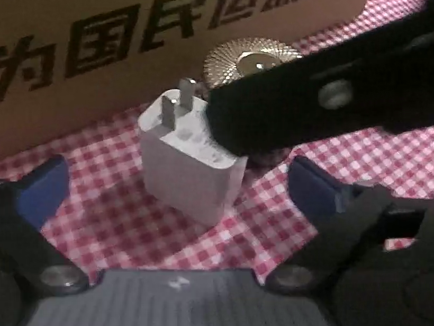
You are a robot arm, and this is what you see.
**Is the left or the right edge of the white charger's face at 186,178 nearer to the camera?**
right

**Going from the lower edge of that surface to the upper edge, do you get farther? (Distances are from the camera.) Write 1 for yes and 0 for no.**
0

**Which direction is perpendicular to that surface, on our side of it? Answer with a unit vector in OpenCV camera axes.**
[-0.50, 0.68, -0.54]

